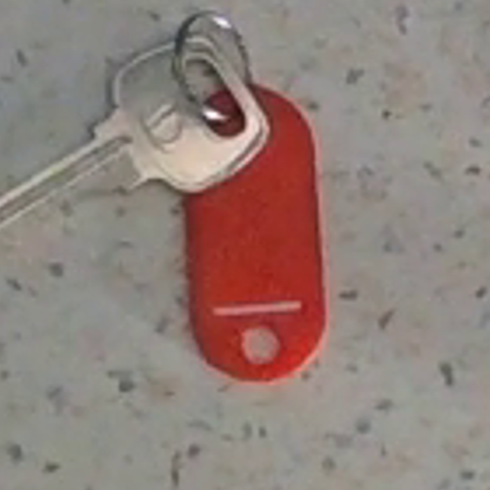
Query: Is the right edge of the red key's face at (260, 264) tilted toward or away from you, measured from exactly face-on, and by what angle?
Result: 7° away.
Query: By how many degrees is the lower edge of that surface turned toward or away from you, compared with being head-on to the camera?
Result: 2° toward.
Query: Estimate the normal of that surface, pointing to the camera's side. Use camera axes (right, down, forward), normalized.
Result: [0.12, -0.04, -0.99]
